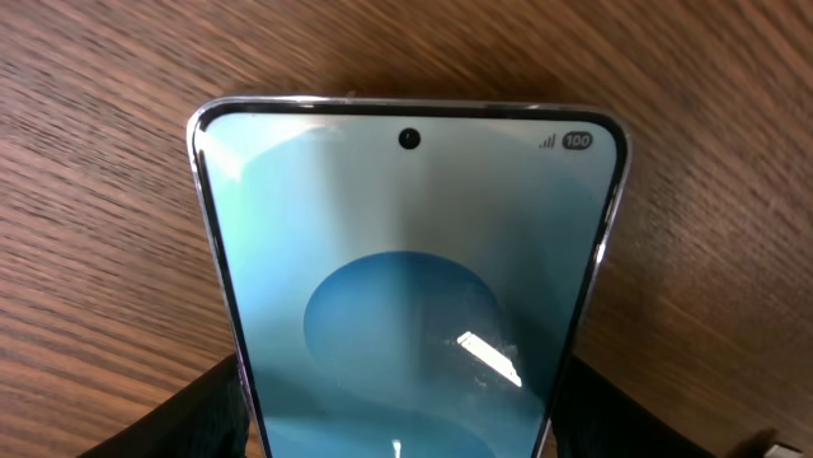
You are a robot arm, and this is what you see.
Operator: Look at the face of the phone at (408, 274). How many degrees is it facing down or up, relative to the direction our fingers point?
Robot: 1 degree down
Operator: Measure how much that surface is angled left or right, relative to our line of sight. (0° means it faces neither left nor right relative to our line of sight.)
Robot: 1 degree right
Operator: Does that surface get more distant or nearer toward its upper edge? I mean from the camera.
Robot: nearer
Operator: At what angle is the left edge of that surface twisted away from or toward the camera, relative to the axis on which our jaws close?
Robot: 1 degree toward
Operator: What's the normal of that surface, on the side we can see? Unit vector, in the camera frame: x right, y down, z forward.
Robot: [0.01, 0.45, -0.89]
